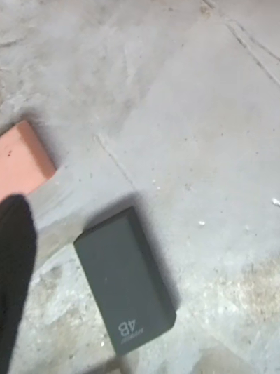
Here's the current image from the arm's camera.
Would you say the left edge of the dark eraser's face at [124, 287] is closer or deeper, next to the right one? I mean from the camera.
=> Deeper
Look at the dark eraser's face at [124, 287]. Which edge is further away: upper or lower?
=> Lower
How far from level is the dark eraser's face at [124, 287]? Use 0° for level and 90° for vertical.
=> 1 deg
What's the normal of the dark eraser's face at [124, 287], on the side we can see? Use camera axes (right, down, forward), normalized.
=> (-0.25, 0.30, -0.92)
